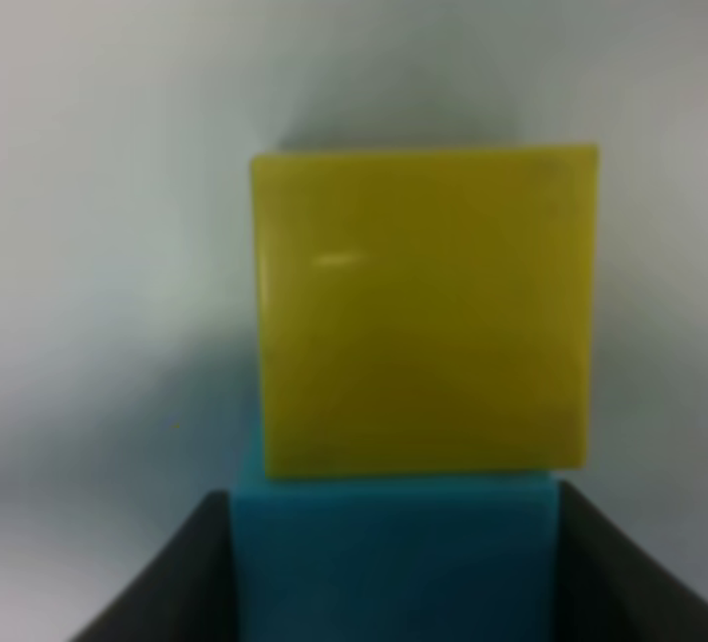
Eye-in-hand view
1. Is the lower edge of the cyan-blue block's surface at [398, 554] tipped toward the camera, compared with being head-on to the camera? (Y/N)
N
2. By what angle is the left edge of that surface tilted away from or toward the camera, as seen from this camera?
toward the camera by 4°
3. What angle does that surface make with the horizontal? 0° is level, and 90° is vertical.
4°
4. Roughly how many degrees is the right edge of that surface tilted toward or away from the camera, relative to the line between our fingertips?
toward the camera by 1°
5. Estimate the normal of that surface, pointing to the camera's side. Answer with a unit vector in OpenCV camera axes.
x=0.02, y=0.20, z=-0.98
